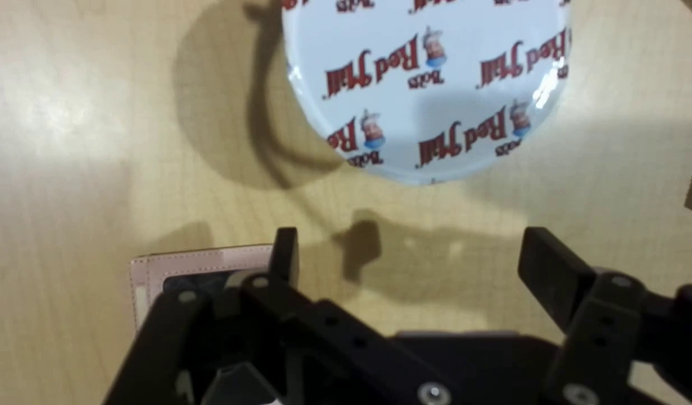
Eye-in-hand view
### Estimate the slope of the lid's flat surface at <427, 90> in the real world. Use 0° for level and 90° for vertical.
2°.

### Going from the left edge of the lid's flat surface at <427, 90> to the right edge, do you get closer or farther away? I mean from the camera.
Farther away.

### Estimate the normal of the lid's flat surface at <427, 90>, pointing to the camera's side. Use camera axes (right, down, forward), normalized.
(0.09, 0.14, -0.99)

